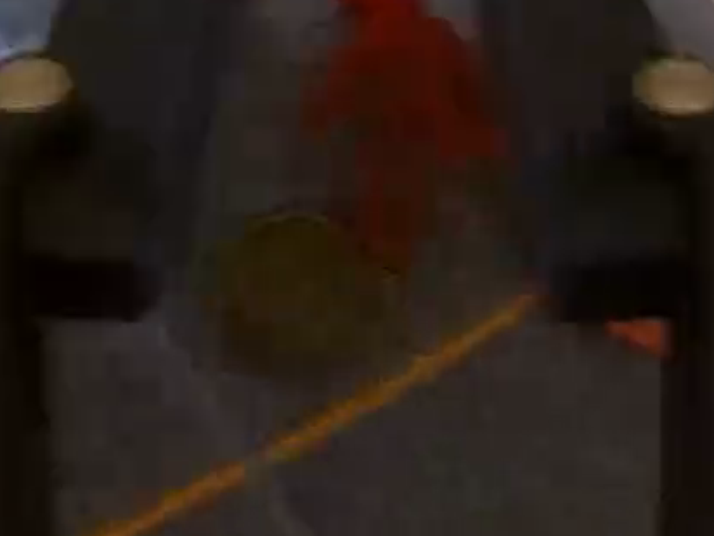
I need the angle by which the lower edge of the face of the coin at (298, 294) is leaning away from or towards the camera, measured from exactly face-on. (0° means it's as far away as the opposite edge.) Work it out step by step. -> Normal (right, down, forward): (0.19, 0.14, -0.97)
Result: 9 degrees away
